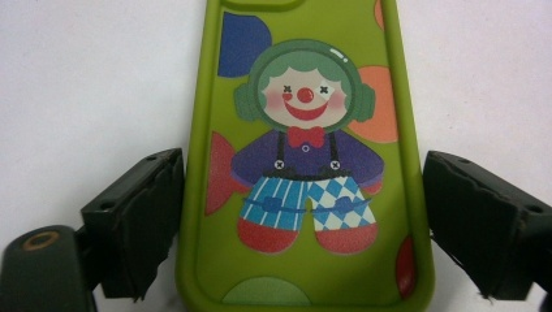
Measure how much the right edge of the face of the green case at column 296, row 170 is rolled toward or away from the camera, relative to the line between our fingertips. 1° away
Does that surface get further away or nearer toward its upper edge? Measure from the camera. further away
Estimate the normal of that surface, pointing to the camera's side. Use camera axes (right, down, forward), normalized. [0.02, -0.30, -0.95]
